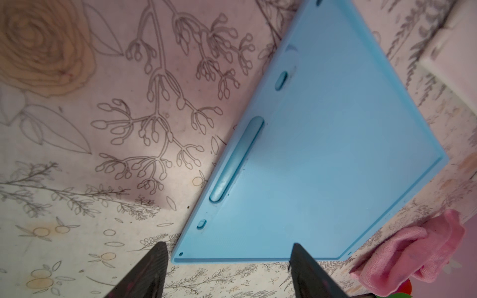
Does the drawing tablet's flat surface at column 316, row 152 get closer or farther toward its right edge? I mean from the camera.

farther

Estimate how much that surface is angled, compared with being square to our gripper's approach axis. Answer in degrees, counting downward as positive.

4

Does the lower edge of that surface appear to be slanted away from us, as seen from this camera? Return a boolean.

true

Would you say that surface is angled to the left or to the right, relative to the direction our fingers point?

to the right

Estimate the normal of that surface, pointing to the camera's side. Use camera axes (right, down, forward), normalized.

x=0.33, y=0.47, z=-0.82

